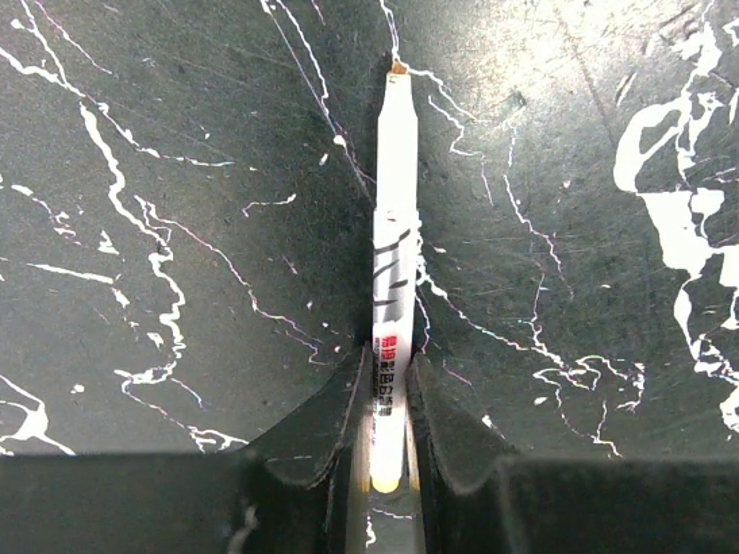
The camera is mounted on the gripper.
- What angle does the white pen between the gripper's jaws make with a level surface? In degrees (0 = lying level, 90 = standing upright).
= 4°
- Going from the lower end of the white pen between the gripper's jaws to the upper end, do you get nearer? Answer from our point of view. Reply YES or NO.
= YES
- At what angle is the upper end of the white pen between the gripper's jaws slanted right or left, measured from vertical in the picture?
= 2° right
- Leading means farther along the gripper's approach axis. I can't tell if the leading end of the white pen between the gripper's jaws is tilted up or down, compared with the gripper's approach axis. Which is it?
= up
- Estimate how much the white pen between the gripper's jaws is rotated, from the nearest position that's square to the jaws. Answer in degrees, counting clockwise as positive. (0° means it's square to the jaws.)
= 2
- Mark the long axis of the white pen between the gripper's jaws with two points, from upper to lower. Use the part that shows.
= 401,61 and 385,492
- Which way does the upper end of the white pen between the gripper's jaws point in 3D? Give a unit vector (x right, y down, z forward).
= [0.01, -0.87, -0.50]
